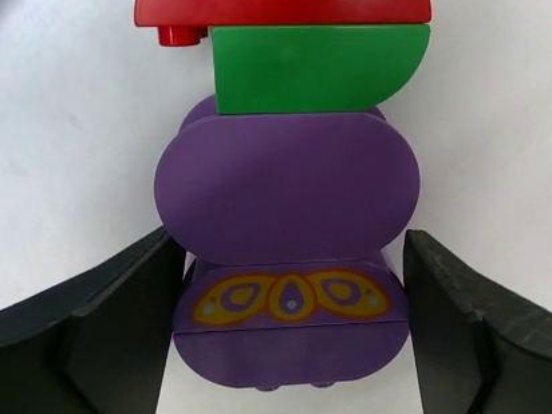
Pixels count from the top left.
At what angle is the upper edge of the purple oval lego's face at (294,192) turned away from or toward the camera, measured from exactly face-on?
23° toward
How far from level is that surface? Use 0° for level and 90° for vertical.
2°
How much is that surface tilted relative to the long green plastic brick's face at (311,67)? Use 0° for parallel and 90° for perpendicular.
4°
